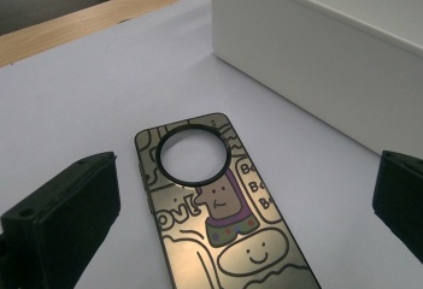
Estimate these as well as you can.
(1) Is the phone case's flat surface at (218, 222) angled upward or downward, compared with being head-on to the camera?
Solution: up
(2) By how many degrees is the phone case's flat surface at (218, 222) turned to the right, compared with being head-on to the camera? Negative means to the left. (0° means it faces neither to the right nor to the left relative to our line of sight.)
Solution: 3
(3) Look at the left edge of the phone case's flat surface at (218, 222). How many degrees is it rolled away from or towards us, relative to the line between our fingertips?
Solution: 3° towards
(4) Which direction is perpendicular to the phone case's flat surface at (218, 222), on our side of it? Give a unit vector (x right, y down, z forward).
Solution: (0.03, -0.59, -0.81)
